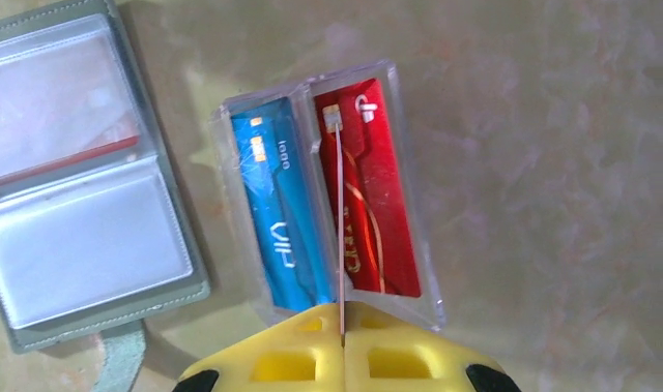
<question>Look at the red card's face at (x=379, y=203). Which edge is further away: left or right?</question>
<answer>The left edge</answer>
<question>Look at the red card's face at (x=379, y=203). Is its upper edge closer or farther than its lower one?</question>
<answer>Closer</answer>
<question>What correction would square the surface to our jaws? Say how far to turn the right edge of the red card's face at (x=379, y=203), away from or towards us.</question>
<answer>Turn it 43 degrees away from us</answer>
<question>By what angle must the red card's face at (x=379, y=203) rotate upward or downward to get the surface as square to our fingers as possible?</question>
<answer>Turn it 11 degrees downward</answer>
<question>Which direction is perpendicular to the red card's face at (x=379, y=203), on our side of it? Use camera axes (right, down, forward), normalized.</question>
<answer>[-0.69, 0.24, -0.69]</answer>
